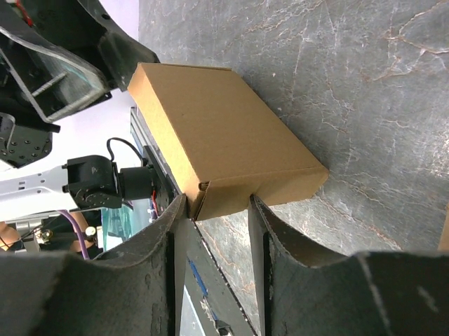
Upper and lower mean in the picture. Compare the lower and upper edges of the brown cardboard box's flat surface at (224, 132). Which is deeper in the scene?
The upper edge
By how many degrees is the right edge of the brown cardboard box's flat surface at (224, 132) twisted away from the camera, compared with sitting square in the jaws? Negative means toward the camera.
16
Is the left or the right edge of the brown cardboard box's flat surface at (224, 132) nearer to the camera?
The left edge
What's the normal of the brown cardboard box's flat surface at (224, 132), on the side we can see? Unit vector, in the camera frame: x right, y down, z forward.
x=0.28, y=-0.72, z=-0.63
